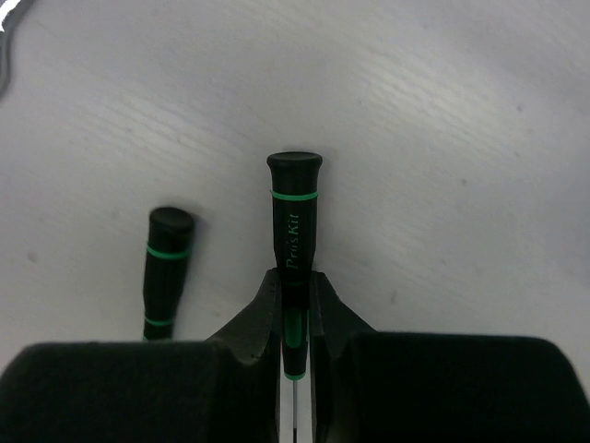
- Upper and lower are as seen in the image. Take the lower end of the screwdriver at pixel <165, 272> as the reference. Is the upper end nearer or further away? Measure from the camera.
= nearer
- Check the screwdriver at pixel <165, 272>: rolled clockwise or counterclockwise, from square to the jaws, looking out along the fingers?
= clockwise
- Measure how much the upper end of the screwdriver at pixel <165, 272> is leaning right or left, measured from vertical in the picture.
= right by 8°
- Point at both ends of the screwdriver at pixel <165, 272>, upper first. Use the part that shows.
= <175, 207> and <156, 340>
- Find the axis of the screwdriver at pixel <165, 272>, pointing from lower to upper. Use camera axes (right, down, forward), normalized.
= [0.26, -0.88, -0.39]
